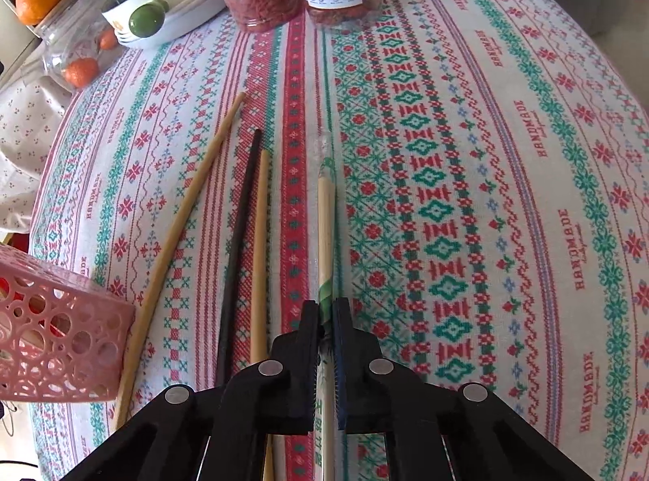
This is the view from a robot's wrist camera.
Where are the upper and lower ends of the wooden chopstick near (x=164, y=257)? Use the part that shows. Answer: (x=246, y=93) and (x=118, y=432)
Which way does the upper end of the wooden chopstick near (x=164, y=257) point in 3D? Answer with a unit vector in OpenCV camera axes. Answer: x=0.32, y=-0.92, z=0.22
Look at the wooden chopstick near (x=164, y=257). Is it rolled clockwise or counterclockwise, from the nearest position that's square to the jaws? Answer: CW.
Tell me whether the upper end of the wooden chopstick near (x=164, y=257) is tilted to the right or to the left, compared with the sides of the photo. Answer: Right.
